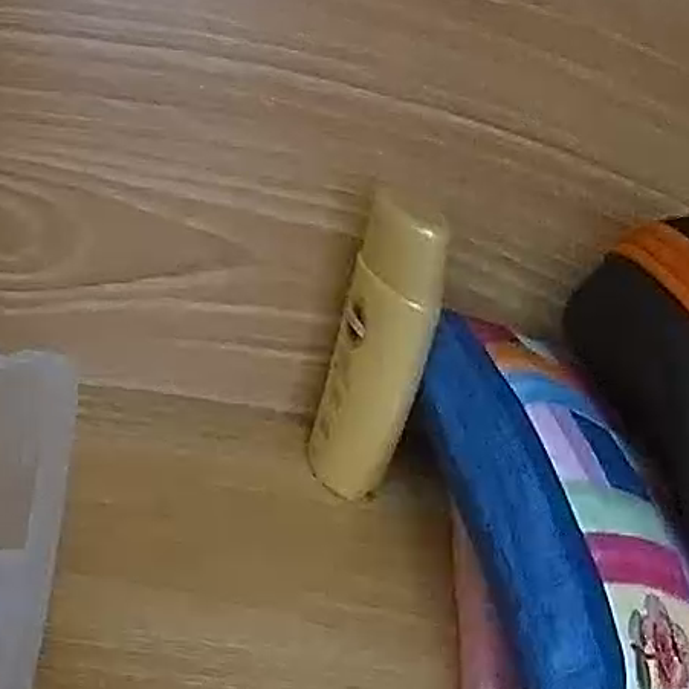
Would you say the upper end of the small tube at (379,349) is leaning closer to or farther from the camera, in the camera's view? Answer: Closer.
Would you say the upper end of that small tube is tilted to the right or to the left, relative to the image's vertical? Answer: Right.
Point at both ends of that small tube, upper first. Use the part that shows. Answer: (411,198) and (335,497)
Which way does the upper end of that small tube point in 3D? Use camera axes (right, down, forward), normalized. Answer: x=0.26, y=-0.88, z=-0.39
